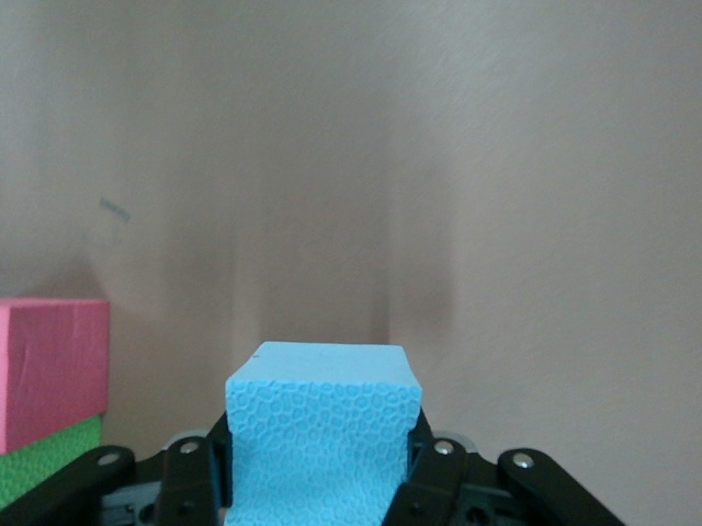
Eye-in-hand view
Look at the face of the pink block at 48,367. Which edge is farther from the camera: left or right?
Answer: Right
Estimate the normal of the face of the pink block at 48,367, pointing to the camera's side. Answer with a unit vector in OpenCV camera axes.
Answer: [0.99, 0.01, -0.14]
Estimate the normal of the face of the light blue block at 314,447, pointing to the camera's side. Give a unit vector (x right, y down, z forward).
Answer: [0.02, 0.06, -1.00]
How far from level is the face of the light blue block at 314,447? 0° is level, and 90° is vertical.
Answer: 9°
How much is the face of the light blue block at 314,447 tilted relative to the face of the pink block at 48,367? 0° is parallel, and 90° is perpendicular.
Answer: 81°
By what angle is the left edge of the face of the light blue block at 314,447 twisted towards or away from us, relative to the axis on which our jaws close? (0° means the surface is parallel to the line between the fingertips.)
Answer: Towards by 2°
